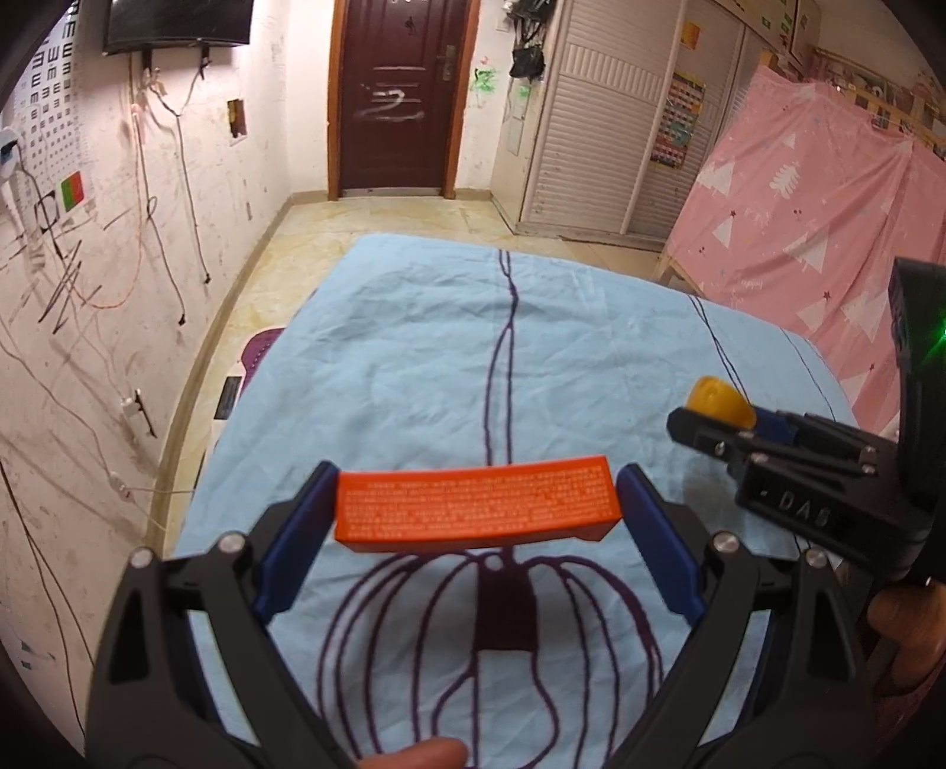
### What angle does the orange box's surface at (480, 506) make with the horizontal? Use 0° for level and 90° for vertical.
8°.

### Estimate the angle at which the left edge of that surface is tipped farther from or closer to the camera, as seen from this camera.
2° closer.

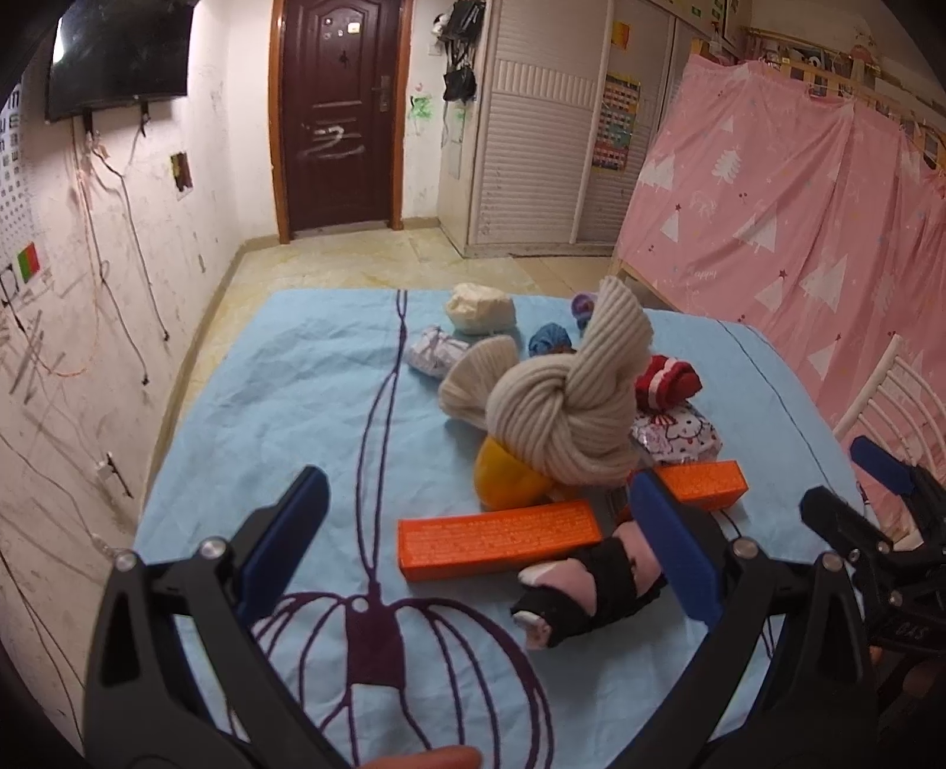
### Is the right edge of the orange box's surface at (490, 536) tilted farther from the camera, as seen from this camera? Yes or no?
Yes.

